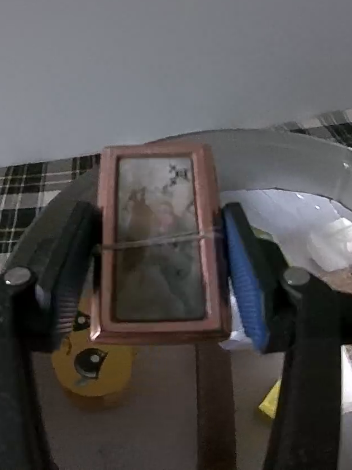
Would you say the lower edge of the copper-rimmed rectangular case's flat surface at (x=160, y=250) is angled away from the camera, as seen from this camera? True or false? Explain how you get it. Normal (right, down, forward): [0.03, -0.36, -0.93]
Result: false
